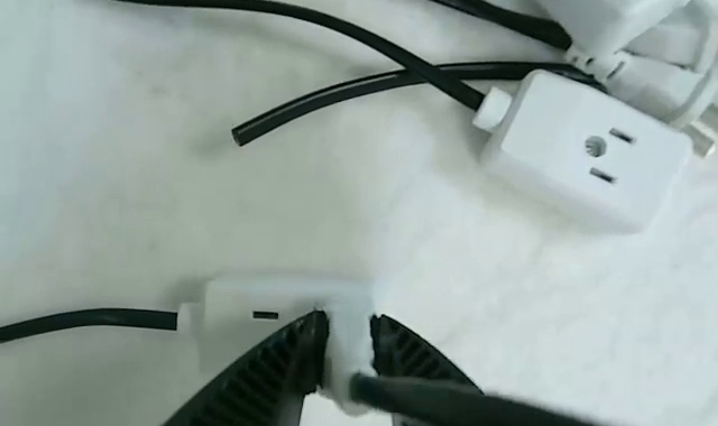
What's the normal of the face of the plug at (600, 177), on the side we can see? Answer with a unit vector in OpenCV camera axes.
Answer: (-0.03, 0.04, -1.00)
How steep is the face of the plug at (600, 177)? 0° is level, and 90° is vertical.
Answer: 5 degrees.
